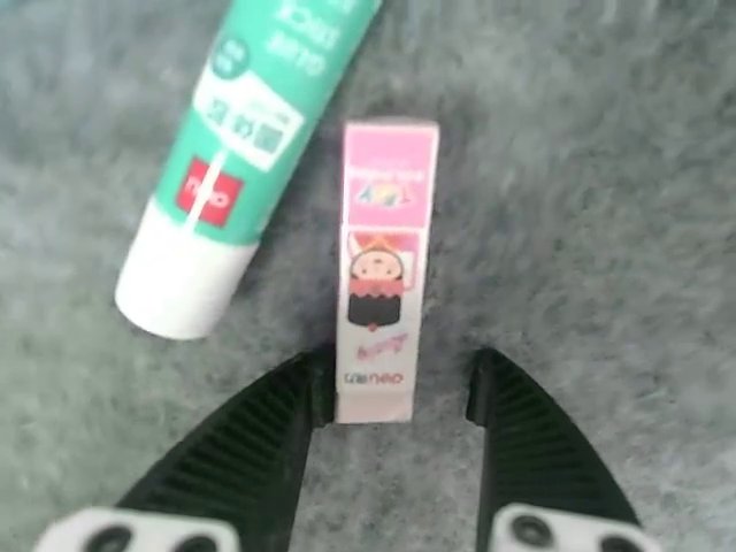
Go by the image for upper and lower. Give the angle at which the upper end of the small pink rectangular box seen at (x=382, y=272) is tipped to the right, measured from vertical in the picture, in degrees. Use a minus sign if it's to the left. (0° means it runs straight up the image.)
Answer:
3
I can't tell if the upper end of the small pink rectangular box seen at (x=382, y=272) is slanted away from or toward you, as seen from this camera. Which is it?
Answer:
toward
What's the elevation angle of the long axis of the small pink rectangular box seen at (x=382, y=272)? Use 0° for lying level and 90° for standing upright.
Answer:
2 deg
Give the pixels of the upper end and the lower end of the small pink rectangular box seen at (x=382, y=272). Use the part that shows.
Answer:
(x=391, y=118) and (x=373, y=425)
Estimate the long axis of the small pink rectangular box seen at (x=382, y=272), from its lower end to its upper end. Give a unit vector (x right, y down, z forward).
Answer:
x=0.04, y=-0.91, z=-0.41
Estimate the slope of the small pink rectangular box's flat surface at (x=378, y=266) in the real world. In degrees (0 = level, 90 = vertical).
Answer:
3 deg
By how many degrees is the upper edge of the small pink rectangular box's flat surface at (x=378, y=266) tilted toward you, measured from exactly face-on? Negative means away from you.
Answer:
23
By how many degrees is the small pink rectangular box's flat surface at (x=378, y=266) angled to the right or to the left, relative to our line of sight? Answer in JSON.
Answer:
{"direction": "right", "degrees": 6}
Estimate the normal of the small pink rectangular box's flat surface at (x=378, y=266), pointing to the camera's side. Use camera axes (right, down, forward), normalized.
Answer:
x=0.07, y=0.41, z=-0.91
